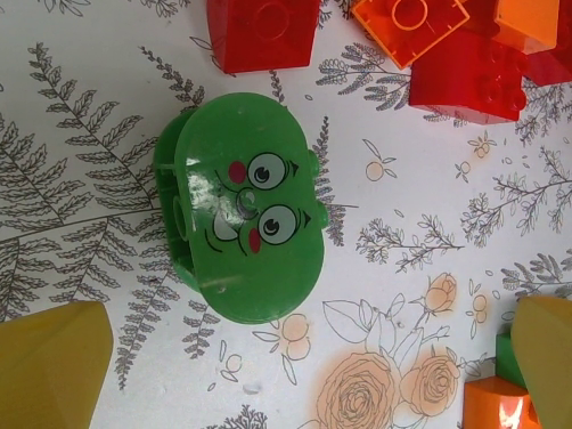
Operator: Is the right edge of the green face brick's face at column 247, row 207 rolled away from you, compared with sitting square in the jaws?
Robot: yes
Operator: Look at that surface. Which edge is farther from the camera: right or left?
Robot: right
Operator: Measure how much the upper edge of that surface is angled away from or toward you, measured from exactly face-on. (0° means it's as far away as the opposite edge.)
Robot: toward by 4 deg
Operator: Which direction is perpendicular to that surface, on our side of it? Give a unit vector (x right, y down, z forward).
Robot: x=0.43, y=0.08, z=-0.90
